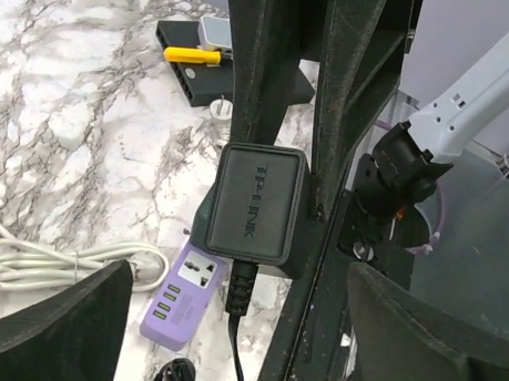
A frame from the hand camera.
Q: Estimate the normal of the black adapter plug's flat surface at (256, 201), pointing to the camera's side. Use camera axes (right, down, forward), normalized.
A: (-0.16, -0.30, -0.94)
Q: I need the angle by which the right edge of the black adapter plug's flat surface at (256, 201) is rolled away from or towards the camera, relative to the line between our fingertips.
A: 9° towards
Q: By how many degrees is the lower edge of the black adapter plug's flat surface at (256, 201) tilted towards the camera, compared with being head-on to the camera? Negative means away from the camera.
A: 16
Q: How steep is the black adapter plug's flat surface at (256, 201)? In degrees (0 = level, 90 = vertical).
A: 35°
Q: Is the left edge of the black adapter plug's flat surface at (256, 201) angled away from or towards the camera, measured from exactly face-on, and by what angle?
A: 9° away
